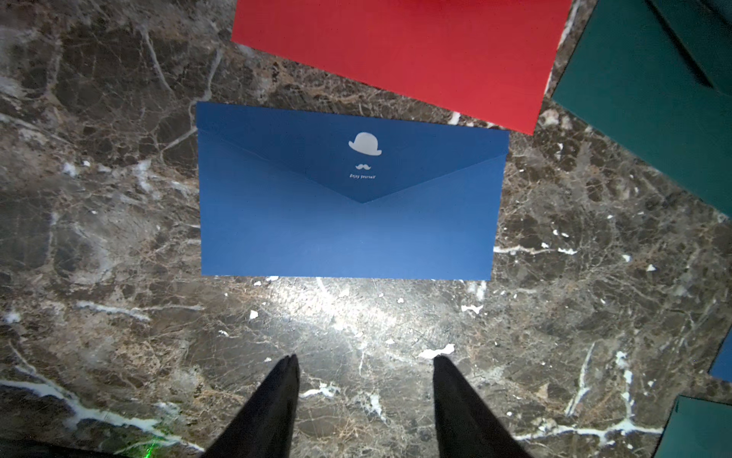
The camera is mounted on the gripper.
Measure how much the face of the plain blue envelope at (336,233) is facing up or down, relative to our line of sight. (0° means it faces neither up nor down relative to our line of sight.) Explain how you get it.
Normal (right, down, forward): [0.14, 0.19, -0.97]
Result: 12 deg down
